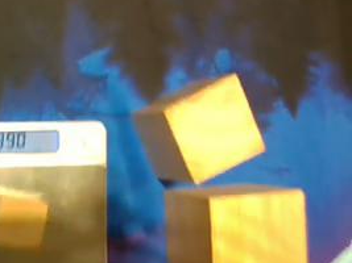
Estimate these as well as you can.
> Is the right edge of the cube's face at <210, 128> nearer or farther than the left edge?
Farther.
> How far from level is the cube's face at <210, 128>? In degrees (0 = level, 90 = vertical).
3 degrees.
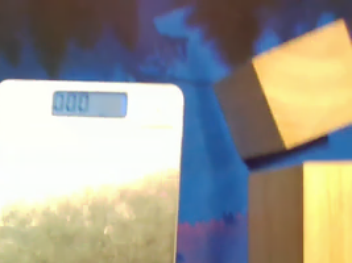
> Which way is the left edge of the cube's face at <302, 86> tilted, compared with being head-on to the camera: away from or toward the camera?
Toward.
